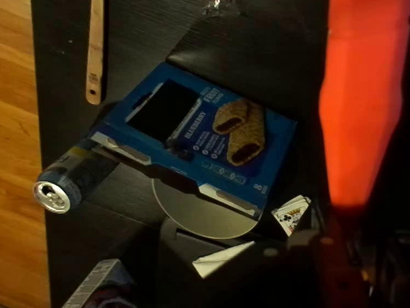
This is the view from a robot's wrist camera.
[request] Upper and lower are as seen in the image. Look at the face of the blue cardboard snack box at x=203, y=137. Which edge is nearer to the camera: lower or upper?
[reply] Lower
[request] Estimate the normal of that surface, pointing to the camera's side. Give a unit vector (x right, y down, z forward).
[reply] x=0.18, y=-0.65, z=-0.74
